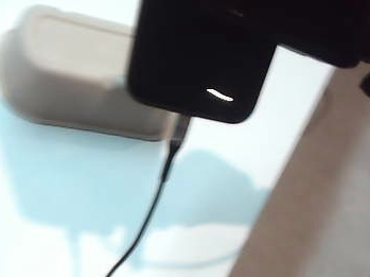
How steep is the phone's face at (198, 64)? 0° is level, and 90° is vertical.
53 degrees
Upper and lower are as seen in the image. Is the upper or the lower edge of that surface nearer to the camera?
upper
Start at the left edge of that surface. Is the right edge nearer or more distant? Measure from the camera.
more distant
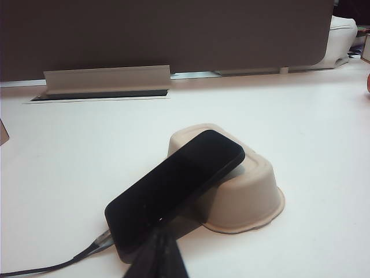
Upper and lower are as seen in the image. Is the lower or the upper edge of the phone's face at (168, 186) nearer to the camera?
lower
